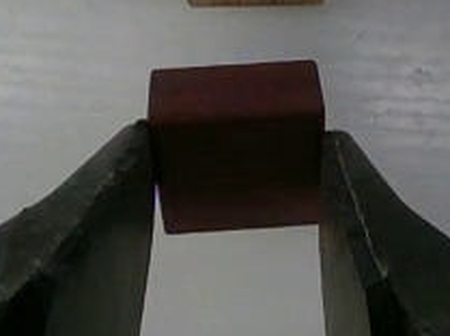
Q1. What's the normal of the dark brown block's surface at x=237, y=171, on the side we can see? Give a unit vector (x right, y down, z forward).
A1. x=0.00, y=0.64, z=-0.77

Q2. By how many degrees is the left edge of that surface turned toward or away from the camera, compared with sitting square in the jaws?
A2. toward by 3 degrees

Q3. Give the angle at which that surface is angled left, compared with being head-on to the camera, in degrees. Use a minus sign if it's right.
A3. -1

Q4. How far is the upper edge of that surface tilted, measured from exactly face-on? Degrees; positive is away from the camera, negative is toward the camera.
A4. -40

